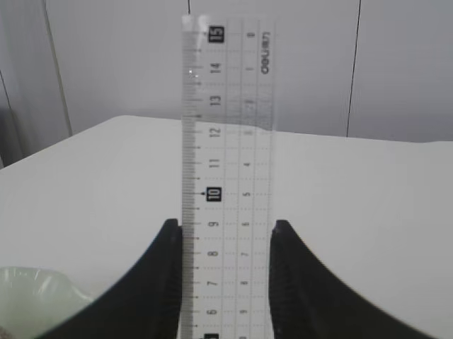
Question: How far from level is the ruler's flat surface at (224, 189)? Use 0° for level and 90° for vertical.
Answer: 74°.

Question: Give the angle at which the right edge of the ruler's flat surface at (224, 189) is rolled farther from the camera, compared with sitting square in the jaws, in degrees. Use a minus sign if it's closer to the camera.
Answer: 2

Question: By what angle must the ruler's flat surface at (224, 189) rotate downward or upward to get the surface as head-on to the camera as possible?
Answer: Turn it upward by 13°.

